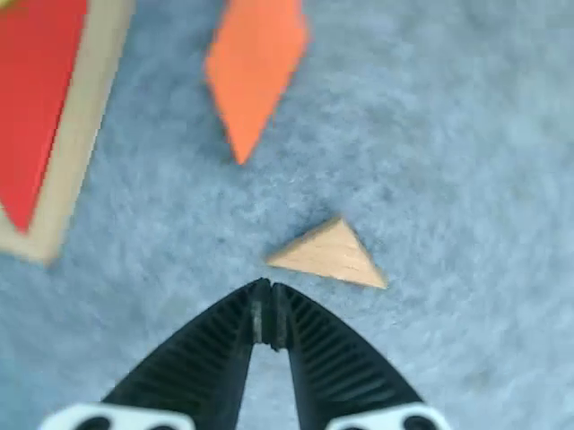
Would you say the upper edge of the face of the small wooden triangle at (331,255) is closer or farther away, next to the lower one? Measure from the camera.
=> Closer
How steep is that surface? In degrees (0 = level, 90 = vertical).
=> 5°
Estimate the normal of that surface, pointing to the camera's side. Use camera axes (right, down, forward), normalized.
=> [0.01, 0.39, -0.92]
